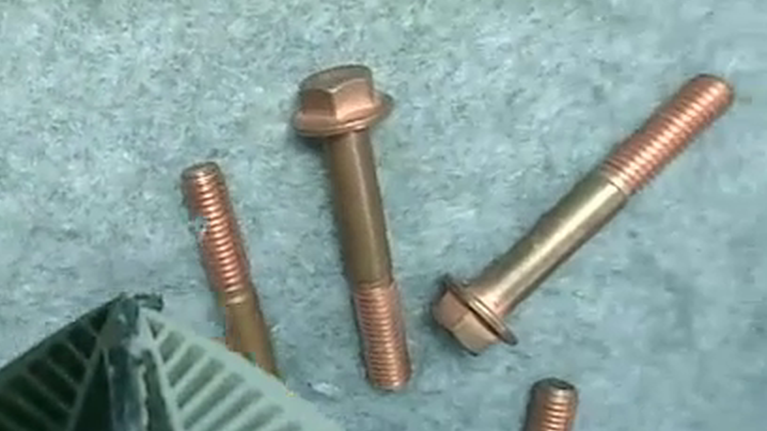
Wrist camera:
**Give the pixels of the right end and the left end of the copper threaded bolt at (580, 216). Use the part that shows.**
(722, 79) and (454, 337)

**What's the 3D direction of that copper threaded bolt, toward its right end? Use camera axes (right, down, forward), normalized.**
(0.70, -0.71, 0.06)

